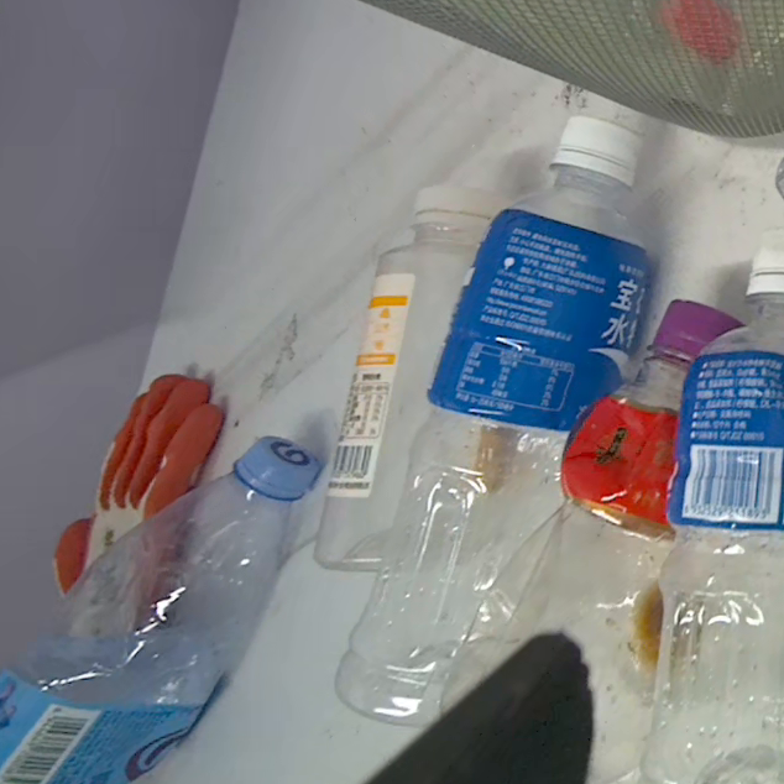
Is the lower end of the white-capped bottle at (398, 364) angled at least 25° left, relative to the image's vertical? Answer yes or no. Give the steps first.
Ends: lower (337, 569); upper (452, 182)
Result: No
